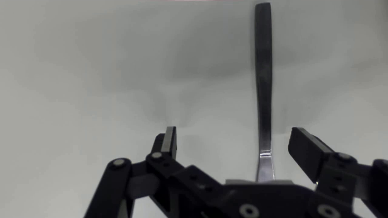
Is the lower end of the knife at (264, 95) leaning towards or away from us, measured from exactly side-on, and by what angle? Away from us by 13°
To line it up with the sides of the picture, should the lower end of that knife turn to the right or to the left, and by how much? Turn it to the left by 1°
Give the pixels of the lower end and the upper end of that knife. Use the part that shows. (266, 183) and (261, 3)
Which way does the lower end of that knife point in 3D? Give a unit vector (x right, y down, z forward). (0.10, 0.97, 0.23)
